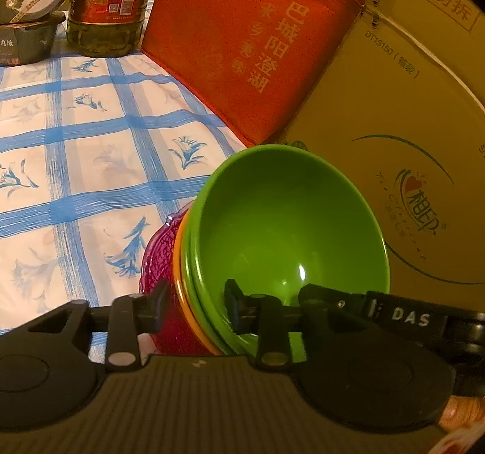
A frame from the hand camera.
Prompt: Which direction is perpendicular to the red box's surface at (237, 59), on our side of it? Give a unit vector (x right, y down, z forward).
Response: x=-0.62, y=0.48, z=-0.62

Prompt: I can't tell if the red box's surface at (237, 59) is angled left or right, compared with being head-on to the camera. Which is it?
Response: left

